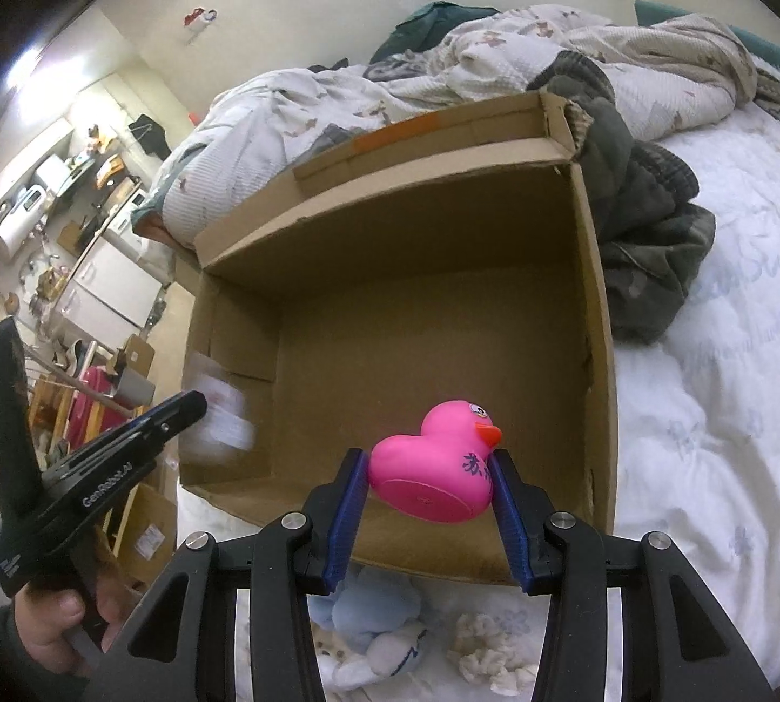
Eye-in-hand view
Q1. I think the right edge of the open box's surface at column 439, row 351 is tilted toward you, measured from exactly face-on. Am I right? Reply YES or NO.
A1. YES

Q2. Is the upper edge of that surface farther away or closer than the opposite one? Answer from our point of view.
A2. farther away

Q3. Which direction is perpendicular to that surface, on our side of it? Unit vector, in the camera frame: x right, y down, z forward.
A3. x=-0.48, y=-0.23, z=-0.85

